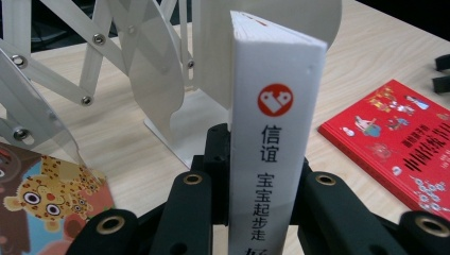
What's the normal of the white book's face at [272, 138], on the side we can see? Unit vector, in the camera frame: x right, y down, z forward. (-0.05, 0.48, -0.87)
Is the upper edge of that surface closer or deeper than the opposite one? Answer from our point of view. Closer
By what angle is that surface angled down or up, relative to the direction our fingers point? Down by 11 deg
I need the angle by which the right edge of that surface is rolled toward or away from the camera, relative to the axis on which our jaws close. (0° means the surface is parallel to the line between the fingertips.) Toward the camera by 3 deg
